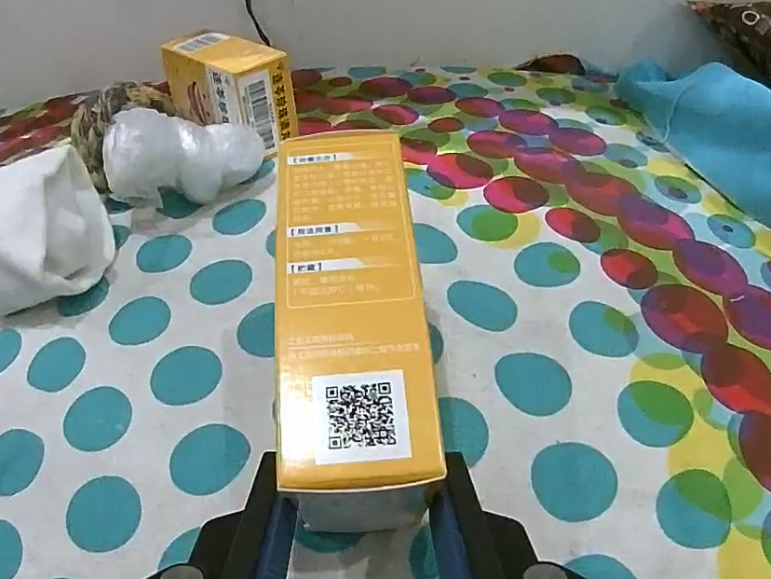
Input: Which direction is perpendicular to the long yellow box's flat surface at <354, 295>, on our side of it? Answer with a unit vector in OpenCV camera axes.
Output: (-0.01, -0.54, -0.84)
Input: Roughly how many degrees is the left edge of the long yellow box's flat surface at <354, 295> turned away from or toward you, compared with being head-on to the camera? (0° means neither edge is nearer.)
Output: 4° away
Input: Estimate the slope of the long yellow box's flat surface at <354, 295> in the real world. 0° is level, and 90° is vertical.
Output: 14°
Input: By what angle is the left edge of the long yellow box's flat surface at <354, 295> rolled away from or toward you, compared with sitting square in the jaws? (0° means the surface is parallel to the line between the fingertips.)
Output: 3° away
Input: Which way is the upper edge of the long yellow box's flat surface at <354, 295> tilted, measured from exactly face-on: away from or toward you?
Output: away
